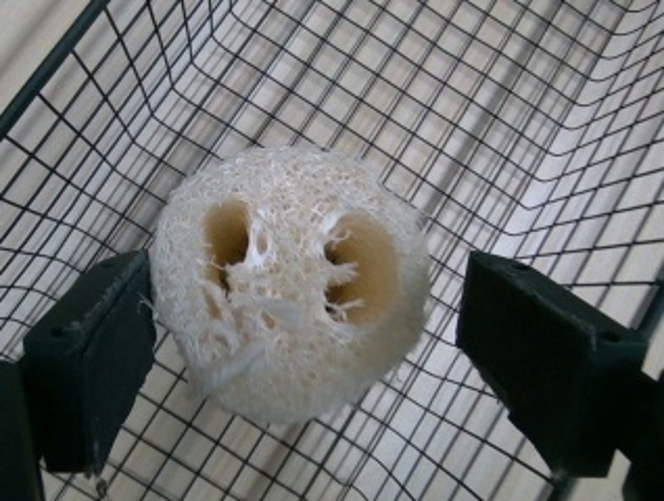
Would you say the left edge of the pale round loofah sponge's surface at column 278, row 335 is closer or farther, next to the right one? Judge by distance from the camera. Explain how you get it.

Normal (right, down, forward): (0.29, -0.24, -0.93)
Result: closer

